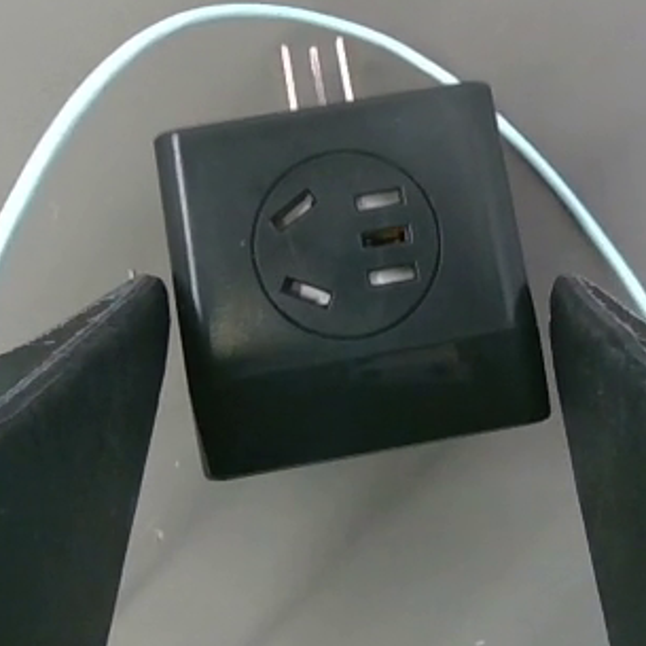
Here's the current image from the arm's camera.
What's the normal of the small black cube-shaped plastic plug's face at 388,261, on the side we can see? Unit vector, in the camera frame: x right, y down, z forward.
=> (-0.03, 0.02, -1.00)
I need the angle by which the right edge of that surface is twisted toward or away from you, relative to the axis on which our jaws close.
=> 1° away
